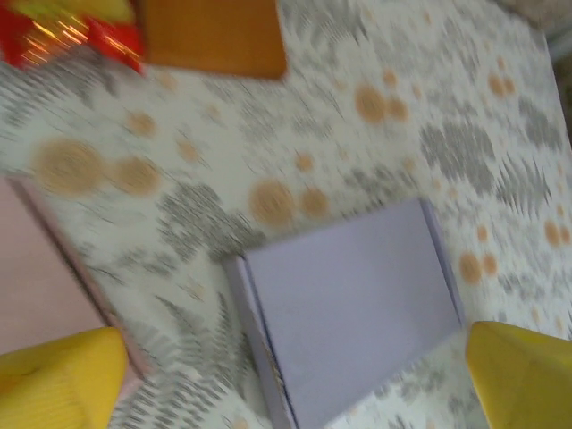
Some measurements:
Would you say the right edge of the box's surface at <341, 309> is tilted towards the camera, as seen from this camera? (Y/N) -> N
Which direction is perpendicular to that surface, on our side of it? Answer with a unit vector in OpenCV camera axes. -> x=0.49, y=-0.20, z=-0.85
